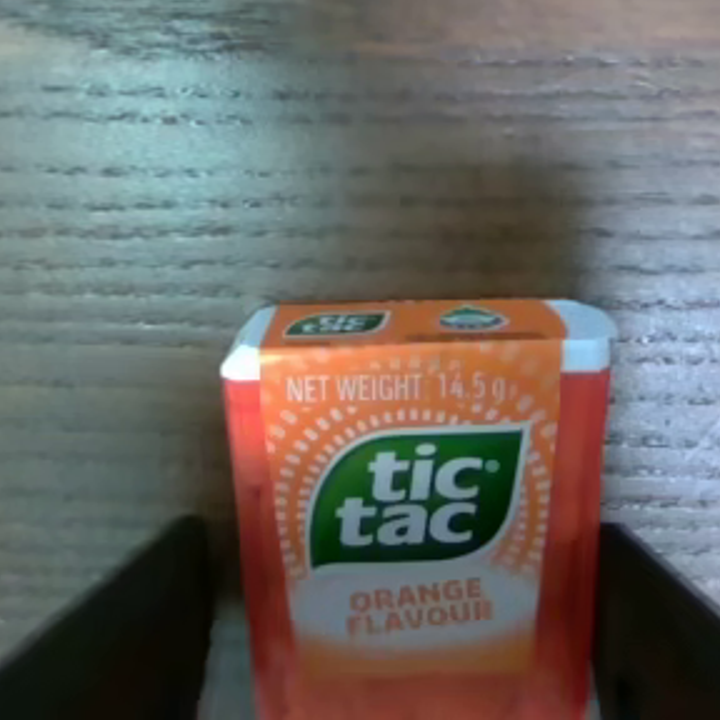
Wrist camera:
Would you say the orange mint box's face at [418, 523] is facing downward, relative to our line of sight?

Yes

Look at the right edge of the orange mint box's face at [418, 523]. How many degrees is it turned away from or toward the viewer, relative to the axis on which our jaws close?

Away by 5 degrees

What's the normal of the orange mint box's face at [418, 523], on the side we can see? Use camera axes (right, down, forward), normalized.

[0.00, 0.31, -0.95]

